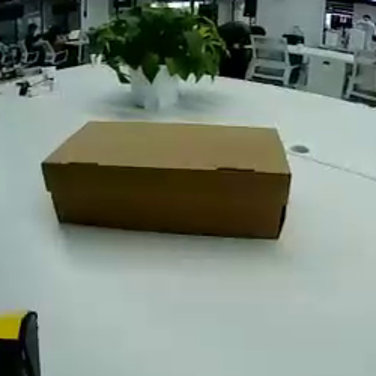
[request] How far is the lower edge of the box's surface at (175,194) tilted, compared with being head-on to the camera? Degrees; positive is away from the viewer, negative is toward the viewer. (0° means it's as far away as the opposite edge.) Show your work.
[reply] Normal (right, down, forward): x=-0.14, y=0.51, z=-0.85
Result: 33
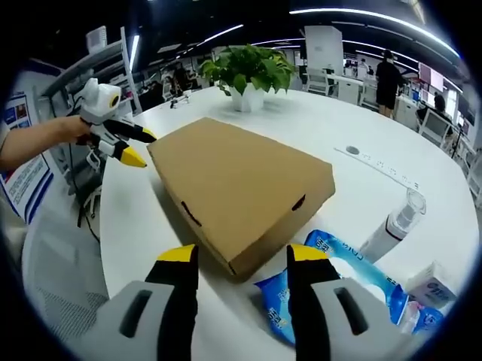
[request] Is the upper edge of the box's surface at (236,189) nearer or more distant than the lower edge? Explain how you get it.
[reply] Normal (right, down, forward): x=-0.14, y=-0.74, z=-0.66
Result: more distant
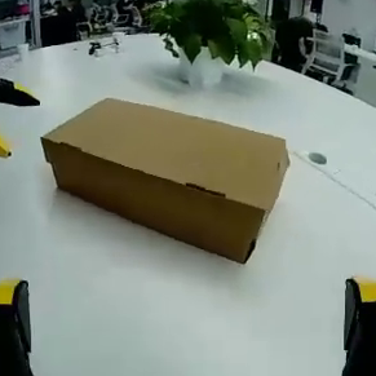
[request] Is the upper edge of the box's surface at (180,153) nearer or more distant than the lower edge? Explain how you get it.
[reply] Normal (right, down, forward): x=0.05, y=-0.77, z=-0.64
Result: more distant
